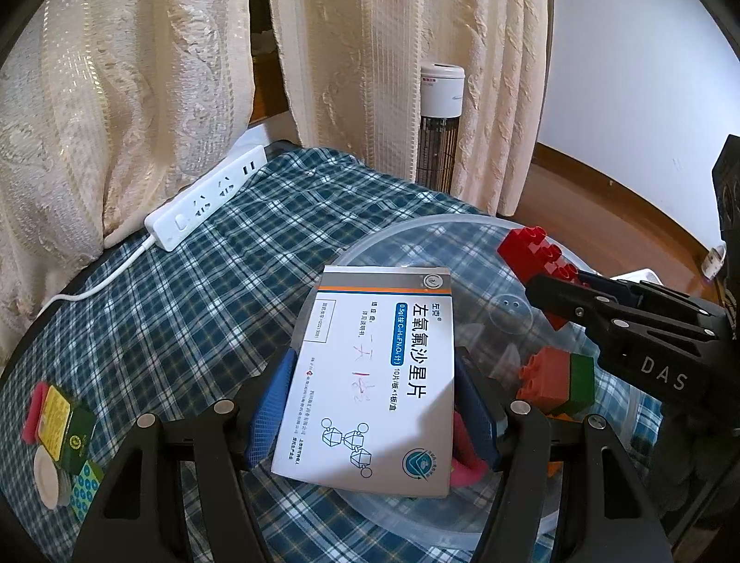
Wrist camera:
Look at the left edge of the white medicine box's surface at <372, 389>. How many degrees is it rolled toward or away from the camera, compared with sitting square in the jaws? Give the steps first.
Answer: Normal (right, down, forward): x=-0.09, y=-0.64, z=-0.77
Line between the fingertips: x=1.00, y=0.01, z=0.01
Result: away from the camera by 6°
